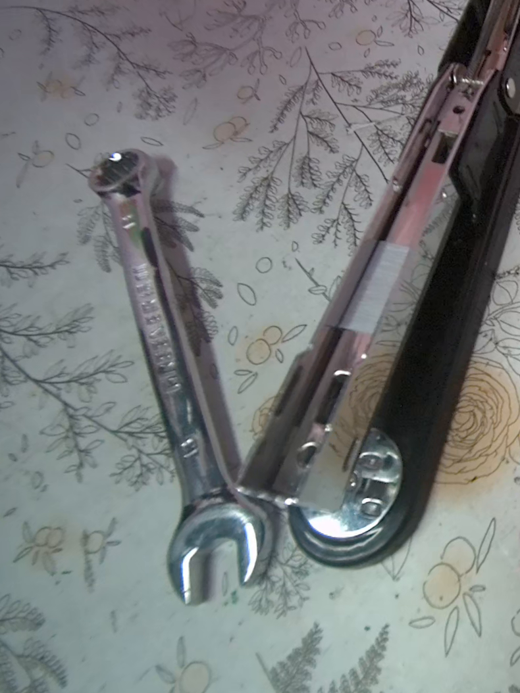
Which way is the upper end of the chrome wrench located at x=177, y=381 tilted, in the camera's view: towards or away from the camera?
Away from the camera

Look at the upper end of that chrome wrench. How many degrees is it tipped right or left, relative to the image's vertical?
16 degrees left

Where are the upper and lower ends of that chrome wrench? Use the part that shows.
x=110, y=148 and x=236, y=588

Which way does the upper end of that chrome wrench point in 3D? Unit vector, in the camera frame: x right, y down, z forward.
x=-0.23, y=-0.78, z=0.58

